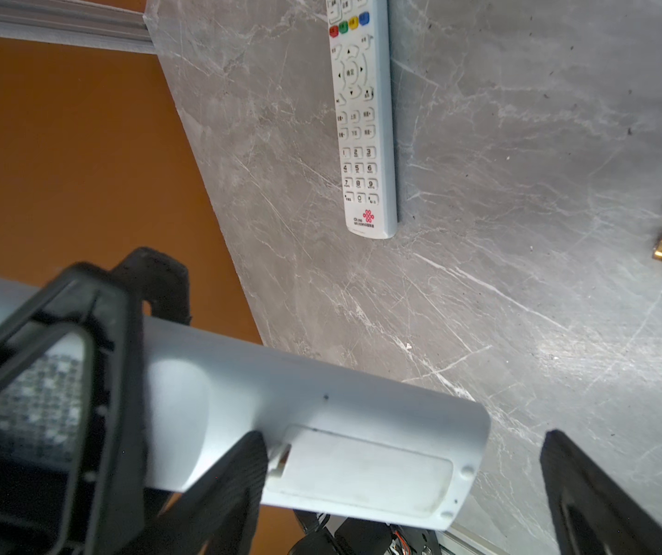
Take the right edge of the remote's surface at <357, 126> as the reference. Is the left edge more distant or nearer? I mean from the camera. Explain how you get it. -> Normal (right, down, forward): (-0.80, 0.29, -0.53)
Result: more distant
